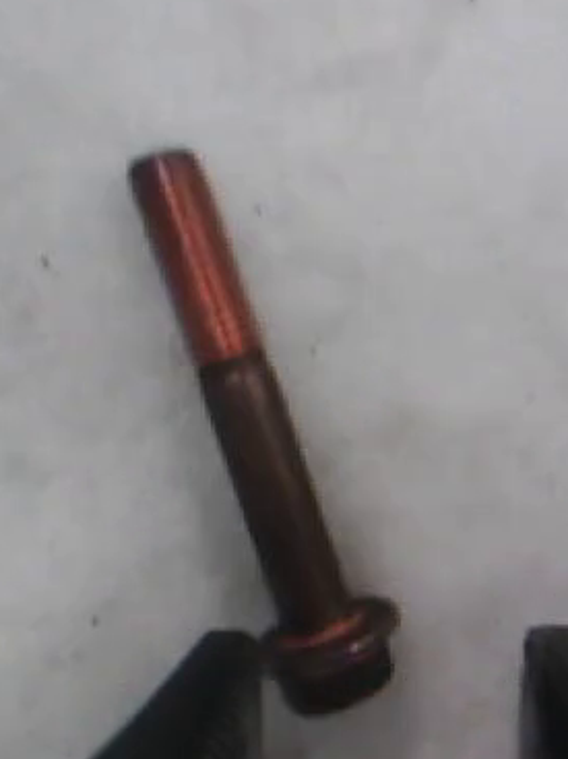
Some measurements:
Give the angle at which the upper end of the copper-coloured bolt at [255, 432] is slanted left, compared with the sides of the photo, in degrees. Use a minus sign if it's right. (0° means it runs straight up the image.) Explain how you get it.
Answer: Ends: upper [158, 153]; lower [348, 706]
Result: 19
